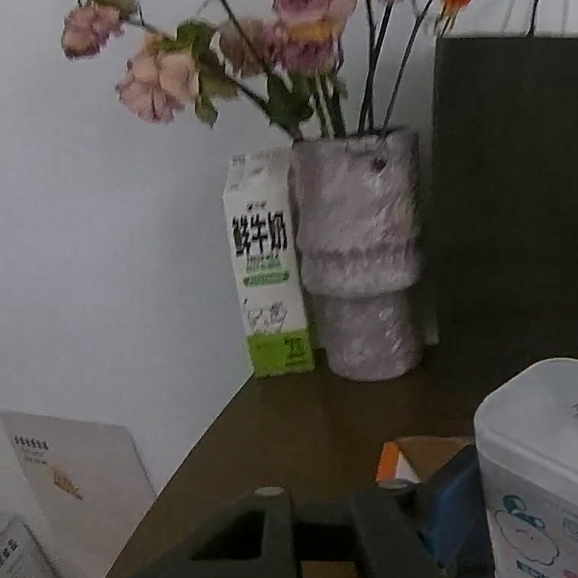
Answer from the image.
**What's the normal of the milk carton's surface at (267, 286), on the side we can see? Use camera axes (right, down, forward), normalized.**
[-0.17, 0.29, -0.94]

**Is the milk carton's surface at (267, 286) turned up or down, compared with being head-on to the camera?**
Down.

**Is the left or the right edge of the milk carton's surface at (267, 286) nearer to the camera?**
The right edge.

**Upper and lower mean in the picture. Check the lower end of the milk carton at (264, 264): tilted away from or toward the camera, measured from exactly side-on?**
Away from the camera.

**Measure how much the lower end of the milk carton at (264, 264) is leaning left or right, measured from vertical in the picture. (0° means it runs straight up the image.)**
Right by 9 degrees.

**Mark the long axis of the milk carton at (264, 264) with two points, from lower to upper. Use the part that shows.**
(286, 374) and (251, 152)

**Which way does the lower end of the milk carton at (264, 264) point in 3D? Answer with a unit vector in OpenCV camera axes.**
[0.17, 0.95, 0.25]

